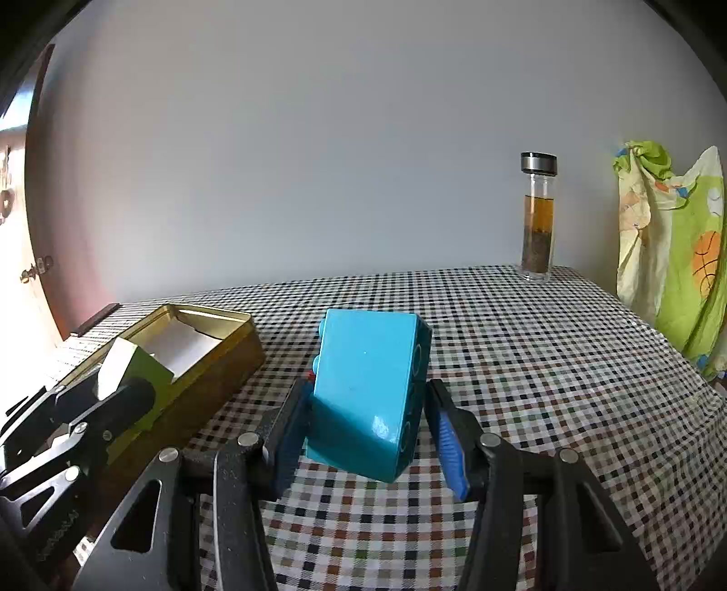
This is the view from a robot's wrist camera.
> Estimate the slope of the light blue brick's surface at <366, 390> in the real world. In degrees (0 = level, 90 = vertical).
51°
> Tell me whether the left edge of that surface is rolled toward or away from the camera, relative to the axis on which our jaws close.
away from the camera
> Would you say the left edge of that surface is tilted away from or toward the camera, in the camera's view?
away from the camera
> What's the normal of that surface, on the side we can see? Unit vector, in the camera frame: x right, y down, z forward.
x=-0.37, y=-0.25, z=-0.89
